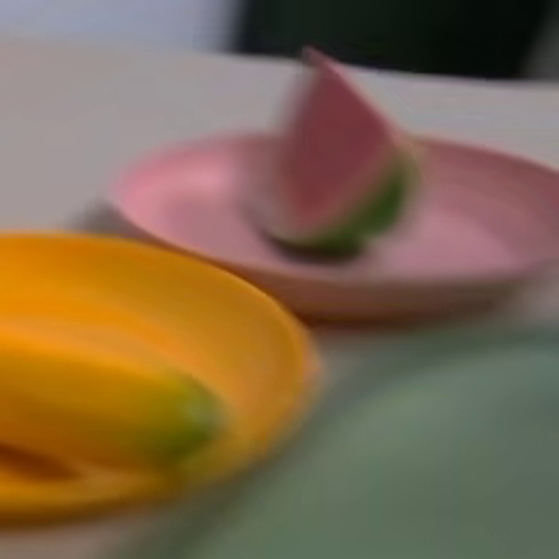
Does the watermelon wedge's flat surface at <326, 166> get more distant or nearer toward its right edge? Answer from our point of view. Nearer
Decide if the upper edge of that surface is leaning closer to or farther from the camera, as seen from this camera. Farther
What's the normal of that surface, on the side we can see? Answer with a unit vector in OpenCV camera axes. [-0.71, -0.50, -0.50]
